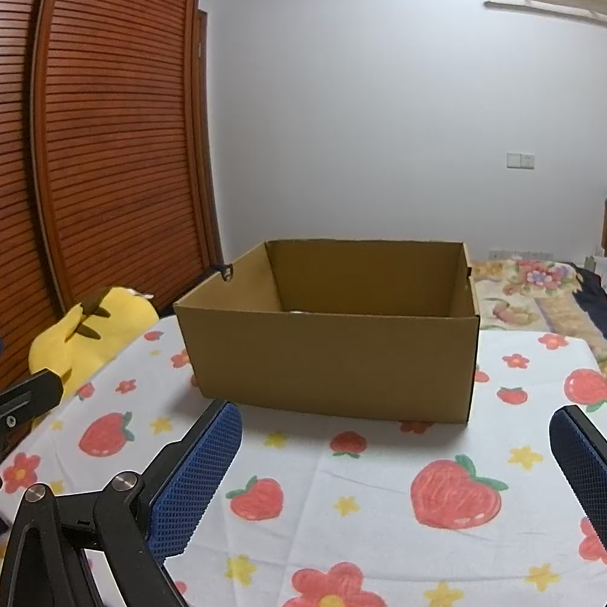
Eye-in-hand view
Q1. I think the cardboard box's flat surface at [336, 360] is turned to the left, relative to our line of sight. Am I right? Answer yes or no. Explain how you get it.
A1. Normal (right, down, forward): [-0.32, 0.47, -0.82]
Result: Yes.

